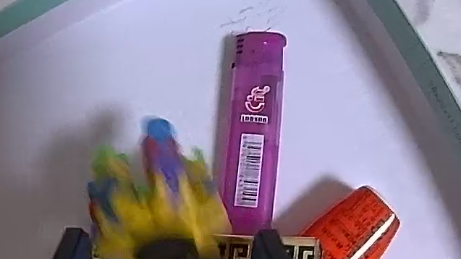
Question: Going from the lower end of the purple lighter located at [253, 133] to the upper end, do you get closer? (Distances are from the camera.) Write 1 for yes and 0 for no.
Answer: 0

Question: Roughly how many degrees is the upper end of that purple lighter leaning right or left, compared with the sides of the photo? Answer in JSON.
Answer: {"direction": "right", "degrees": 4}

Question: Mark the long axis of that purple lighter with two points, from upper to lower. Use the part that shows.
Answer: [258, 31] and [244, 235]

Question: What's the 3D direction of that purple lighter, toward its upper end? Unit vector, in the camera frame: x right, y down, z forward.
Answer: [0.08, -0.97, 0.23]

